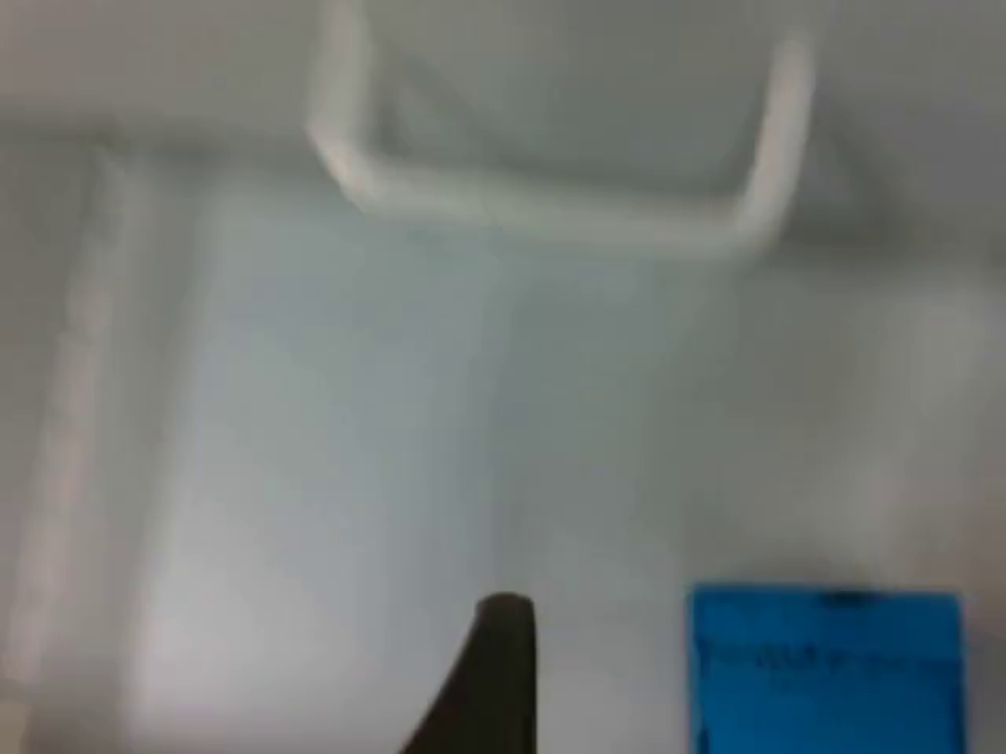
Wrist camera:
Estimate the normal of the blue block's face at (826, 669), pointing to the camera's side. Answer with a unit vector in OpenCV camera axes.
x=-0.20, y=-0.18, z=-0.96
